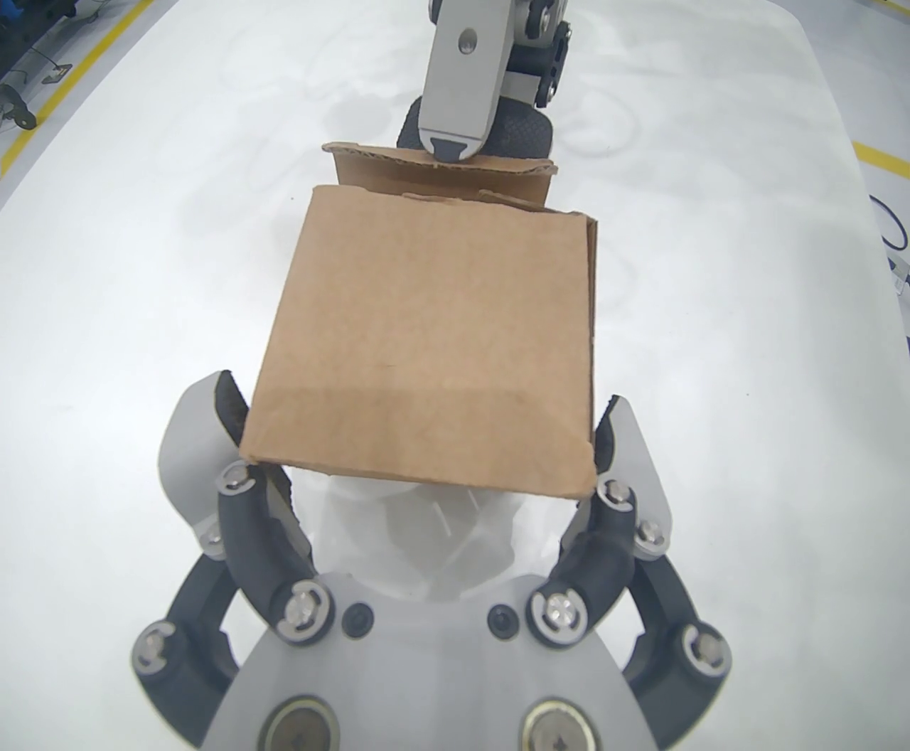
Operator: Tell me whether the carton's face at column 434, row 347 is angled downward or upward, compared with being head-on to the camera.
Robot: up
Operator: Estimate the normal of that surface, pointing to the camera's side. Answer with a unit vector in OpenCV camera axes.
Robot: (0.10, -0.33, -0.94)
